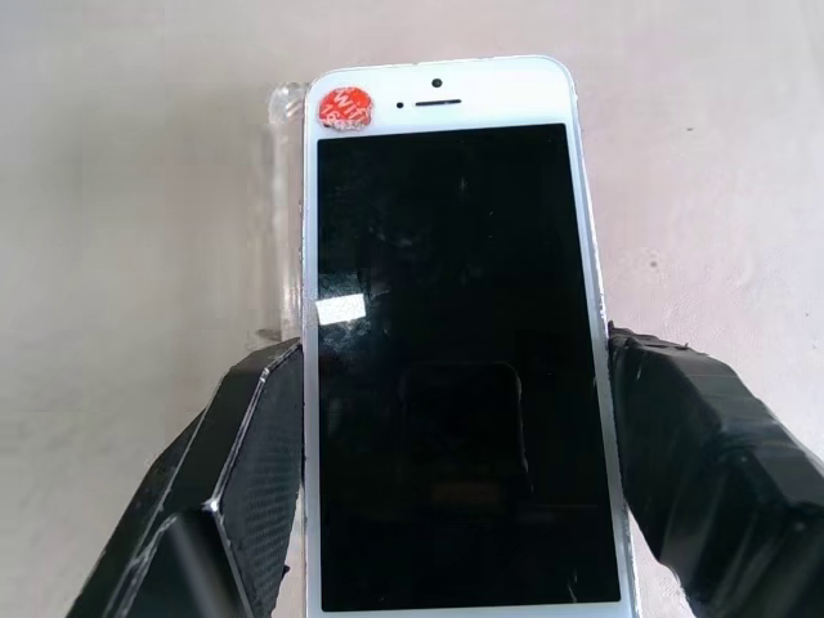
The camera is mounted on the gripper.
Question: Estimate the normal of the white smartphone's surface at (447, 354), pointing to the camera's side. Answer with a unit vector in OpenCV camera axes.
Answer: (-0.05, -0.28, -0.96)

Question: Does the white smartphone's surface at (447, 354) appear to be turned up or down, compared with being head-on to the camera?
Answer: Up.

